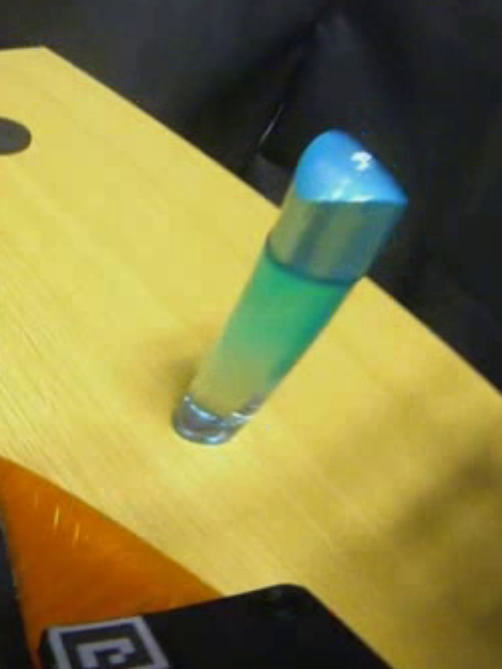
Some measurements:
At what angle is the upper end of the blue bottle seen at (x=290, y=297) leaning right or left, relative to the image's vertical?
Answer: 31° right
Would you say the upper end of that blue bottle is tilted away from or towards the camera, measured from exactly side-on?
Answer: towards the camera
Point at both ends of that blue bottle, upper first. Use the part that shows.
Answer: (x=369, y=144) and (x=190, y=440)
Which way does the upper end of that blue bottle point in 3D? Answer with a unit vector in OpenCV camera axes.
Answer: x=0.35, y=-0.63, z=-0.69
